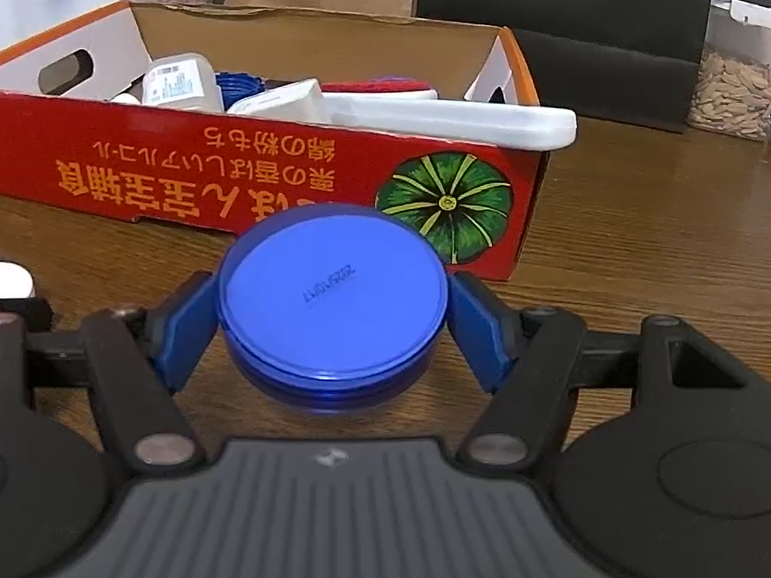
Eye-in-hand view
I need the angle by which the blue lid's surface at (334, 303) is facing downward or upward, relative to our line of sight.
36° up

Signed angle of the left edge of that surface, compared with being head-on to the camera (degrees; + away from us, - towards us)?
-1

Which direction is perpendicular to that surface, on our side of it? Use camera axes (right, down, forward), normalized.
x=0.07, y=-0.60, z=-0.79

